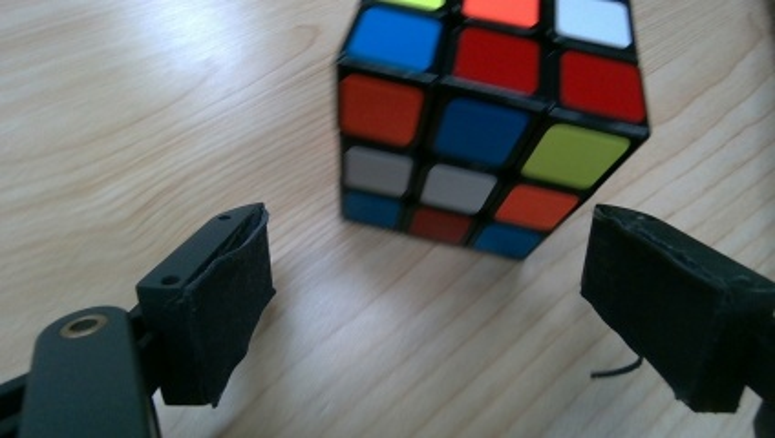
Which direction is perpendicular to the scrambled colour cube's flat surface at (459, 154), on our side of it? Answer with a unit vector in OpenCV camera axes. (-0.22, 0.80, -0.55)
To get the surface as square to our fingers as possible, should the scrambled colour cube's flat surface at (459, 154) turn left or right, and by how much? Turn it 16 degrees right.
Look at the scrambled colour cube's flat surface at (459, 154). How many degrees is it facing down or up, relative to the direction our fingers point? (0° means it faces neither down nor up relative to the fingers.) 38 degrees down.
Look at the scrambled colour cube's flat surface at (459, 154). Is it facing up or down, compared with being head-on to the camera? Down.
